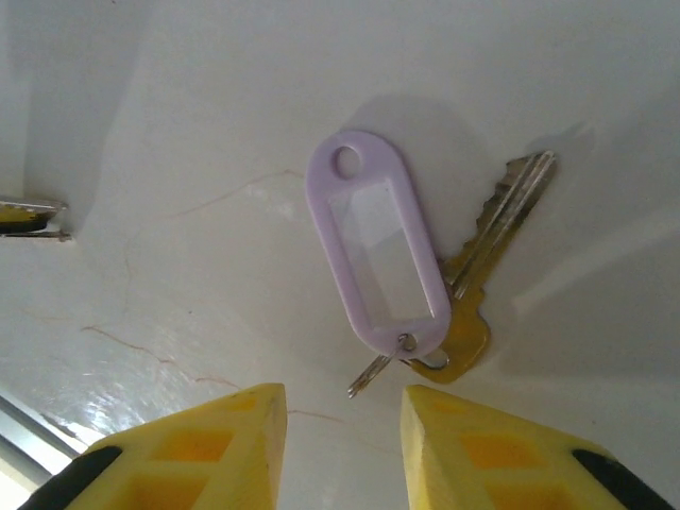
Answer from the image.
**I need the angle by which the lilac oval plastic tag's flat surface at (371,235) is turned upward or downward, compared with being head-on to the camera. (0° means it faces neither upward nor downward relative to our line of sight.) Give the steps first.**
Normal (right, down, forward): (-0.39, 0.33, -0.86)
Result: Down by 18 degrees

